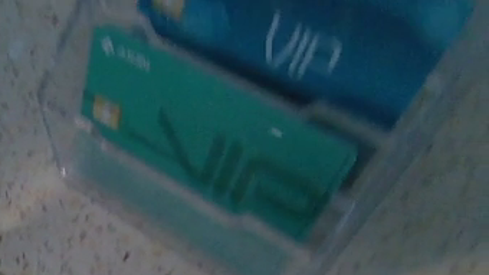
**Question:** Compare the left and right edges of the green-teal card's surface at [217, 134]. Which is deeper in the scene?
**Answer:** Left

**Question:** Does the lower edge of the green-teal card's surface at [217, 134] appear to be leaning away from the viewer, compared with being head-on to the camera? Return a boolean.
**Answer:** True

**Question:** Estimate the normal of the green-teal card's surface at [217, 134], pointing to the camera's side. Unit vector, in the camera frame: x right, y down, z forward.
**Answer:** (-0.42, 0.36, -0.83)

